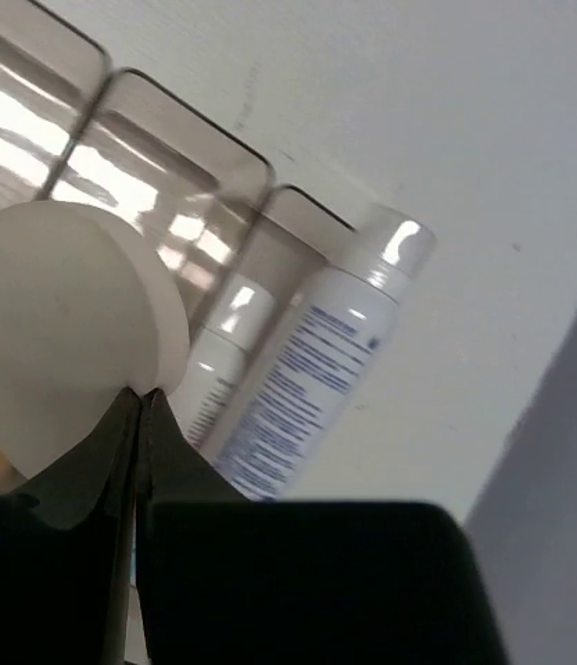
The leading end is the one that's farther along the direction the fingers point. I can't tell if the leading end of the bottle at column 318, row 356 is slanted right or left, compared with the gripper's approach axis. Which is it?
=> Right.
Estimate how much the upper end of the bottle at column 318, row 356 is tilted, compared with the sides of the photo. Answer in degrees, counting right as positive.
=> 33
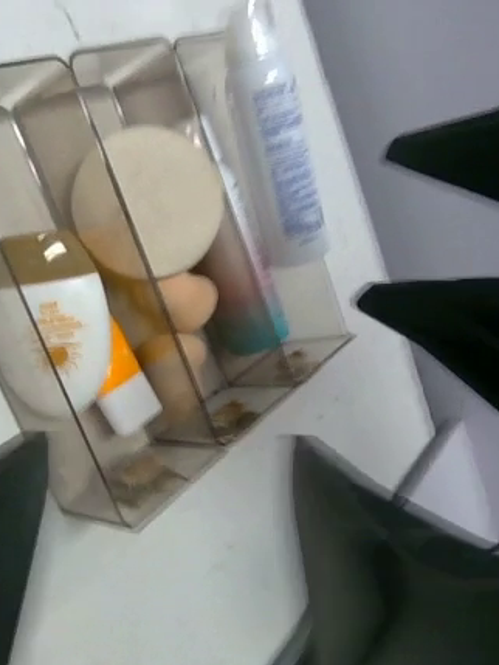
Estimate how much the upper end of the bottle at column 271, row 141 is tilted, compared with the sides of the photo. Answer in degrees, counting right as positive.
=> -14
